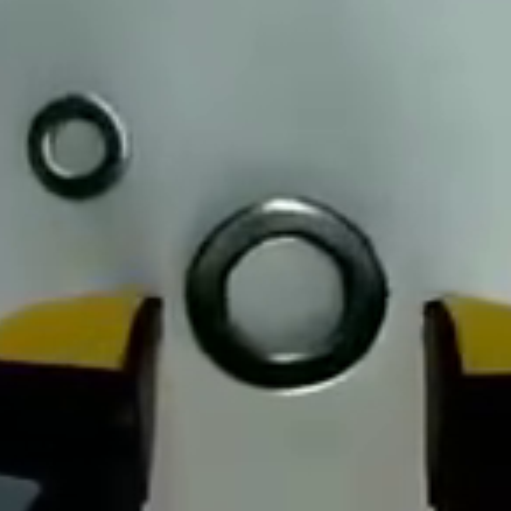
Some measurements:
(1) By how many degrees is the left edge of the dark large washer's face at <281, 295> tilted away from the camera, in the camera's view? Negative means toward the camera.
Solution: -3
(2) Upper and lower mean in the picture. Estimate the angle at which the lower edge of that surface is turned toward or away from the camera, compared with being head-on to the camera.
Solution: Away by 7°.
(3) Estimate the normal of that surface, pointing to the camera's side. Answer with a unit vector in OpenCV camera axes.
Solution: (0.01, 0.06, -1.00)
